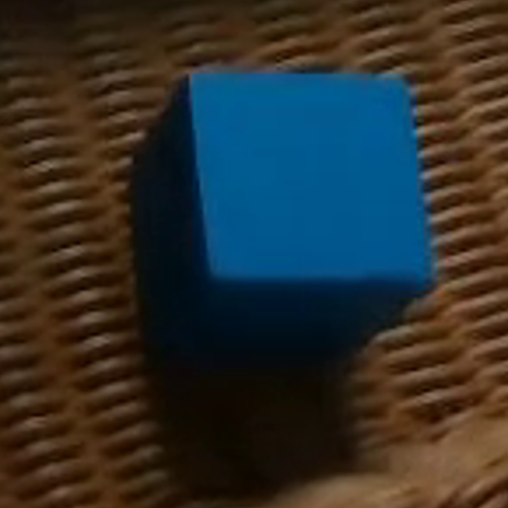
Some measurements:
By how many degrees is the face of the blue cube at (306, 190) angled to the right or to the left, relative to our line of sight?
to the right by 23°
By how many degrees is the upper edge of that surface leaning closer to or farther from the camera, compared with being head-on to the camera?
farther from the camera by 26°
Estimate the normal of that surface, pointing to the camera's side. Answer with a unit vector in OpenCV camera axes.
[0.33, -0.38, -0.86]
